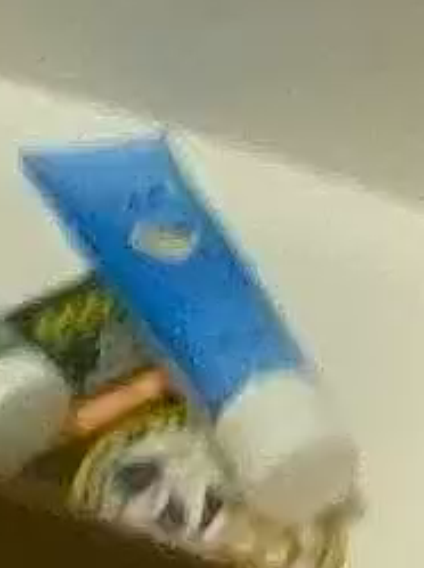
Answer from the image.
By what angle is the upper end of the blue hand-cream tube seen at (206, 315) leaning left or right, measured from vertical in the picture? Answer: 34 degrees left
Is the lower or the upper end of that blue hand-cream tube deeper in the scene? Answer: the upper end
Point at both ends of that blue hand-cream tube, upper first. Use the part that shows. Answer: (68, 120) and (336, 514)
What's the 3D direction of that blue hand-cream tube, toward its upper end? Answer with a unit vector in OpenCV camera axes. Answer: x=-0.39, y=-0.53, z=0.75
